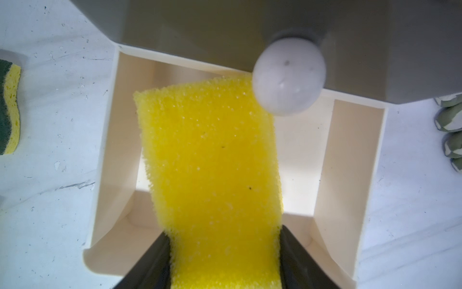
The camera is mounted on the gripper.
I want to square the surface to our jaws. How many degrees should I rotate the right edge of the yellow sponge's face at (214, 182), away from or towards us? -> Turn it 2 deg towards us
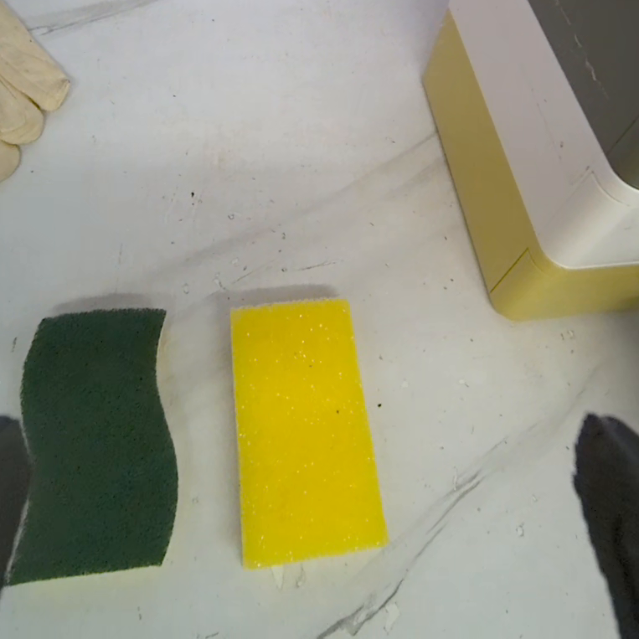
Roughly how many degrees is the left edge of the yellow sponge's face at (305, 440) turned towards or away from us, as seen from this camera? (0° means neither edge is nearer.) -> 8 deg towards us
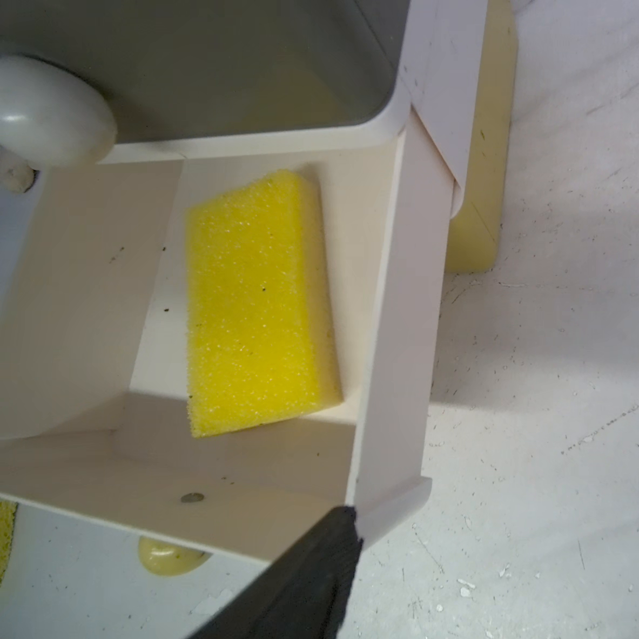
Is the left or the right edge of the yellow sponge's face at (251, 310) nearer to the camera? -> The right edge
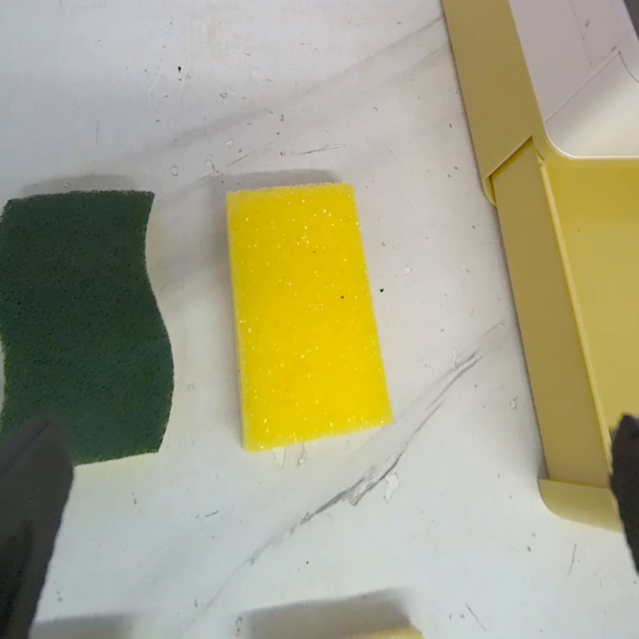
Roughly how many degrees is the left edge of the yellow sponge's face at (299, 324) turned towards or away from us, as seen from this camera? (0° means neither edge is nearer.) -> 11 deg towards us
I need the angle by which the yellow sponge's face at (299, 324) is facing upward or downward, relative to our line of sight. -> 10 deg upward
